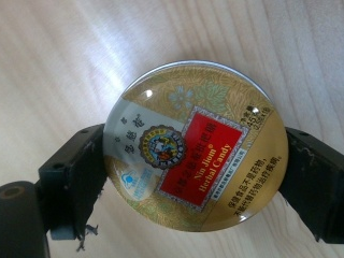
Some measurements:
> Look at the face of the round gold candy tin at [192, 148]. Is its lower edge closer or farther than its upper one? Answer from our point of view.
Farther
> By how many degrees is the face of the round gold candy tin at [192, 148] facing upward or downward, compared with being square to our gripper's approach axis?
Downward by 1°
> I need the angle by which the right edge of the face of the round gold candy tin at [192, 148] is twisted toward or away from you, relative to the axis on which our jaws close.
Toward me by 6°
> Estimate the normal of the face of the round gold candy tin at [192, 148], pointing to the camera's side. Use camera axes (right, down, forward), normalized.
x=-0.08, y=0.31, z=-0.95
